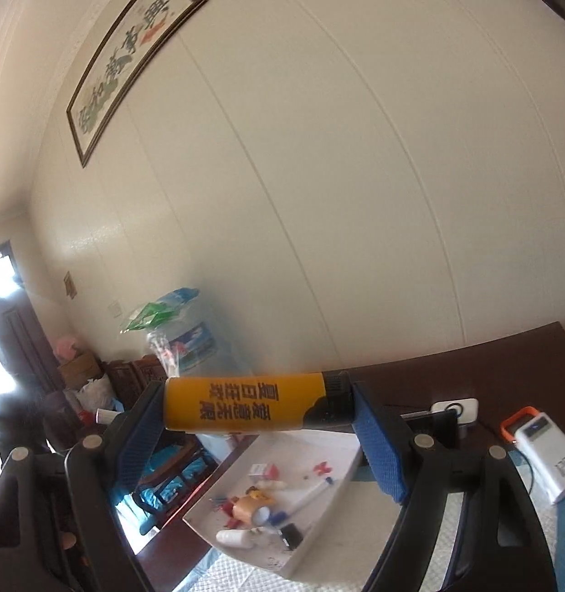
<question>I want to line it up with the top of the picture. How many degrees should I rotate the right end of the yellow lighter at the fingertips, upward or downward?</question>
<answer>Turn it down by 3°.</answer>
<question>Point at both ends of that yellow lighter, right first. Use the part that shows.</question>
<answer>(353, 396) and (163, 407)</answer>
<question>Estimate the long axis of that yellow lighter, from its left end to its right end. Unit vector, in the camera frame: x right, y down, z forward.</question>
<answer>[0.99, -0.06, 0.09]</answer>
